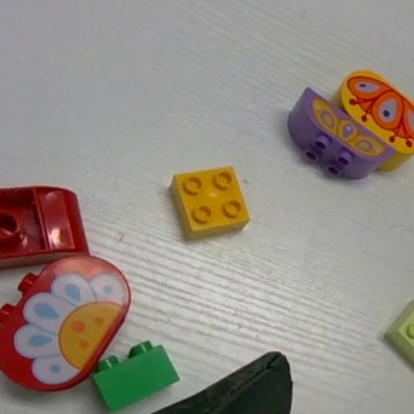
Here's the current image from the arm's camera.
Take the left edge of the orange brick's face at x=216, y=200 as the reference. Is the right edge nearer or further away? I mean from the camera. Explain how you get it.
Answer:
Normal (right, down, forward): [0.15, -0.27, -0.95]
Result: further away
